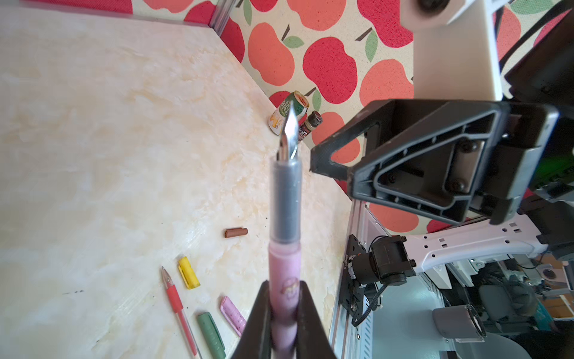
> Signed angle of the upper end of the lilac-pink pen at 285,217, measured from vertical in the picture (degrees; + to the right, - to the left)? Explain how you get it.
Ends: upper 288,103; lower 282,358
Result: 1
